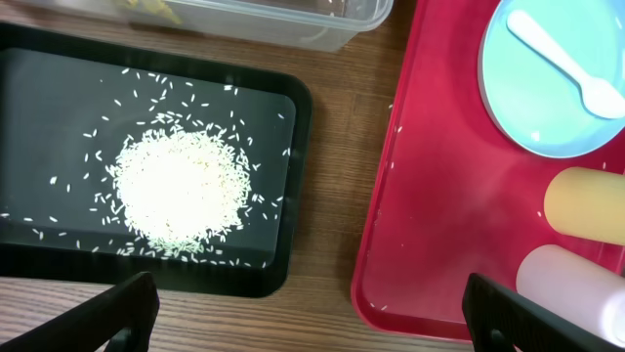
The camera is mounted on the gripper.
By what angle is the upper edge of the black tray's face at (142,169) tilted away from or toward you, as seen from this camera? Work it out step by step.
Normal (right, down, forward): [0.13, 0.11, -0.99]
Result: Toward by 6°.
